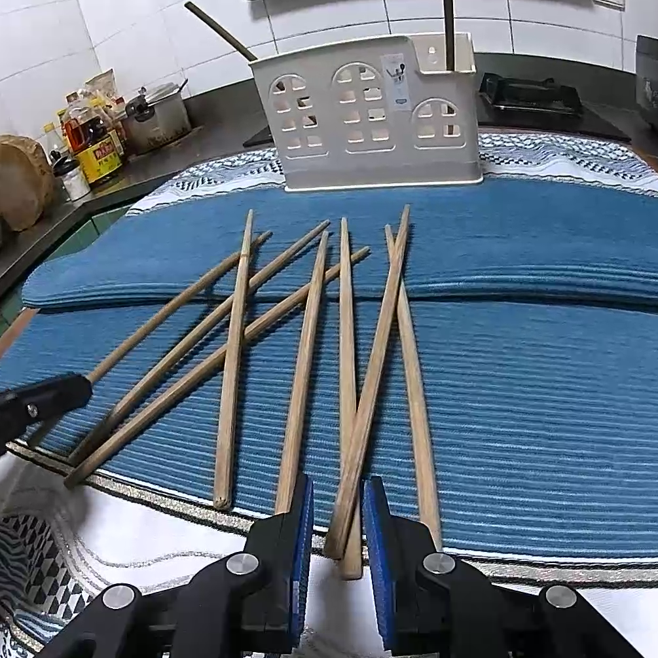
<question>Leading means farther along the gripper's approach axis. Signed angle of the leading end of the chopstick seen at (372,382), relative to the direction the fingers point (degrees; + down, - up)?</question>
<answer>-40</answer>
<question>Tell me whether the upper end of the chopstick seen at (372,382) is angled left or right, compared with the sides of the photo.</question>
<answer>right</answer>
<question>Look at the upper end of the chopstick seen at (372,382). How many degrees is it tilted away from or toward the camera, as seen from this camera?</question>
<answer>away by 45 degrees</answer>
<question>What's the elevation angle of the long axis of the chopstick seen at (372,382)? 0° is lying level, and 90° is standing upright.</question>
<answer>4 degrees</answer>
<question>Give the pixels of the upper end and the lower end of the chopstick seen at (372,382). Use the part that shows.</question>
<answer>(408,205) and (331,557)</answer>
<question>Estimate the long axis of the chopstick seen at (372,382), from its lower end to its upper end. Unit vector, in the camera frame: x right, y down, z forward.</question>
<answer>x=0.23, y=-0.71, z=0.66</answer>
